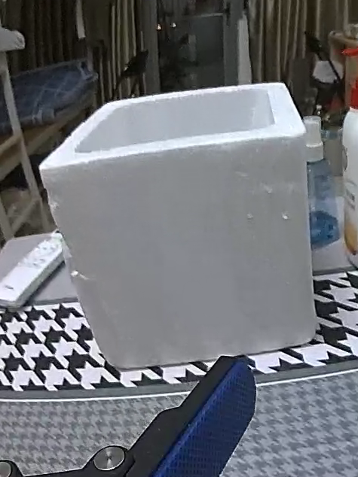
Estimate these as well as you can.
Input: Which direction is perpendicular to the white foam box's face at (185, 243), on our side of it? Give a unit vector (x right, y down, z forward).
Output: x=-0.09, y=0.47, z=-0.88
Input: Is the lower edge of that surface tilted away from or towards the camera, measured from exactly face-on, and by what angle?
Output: 29° away
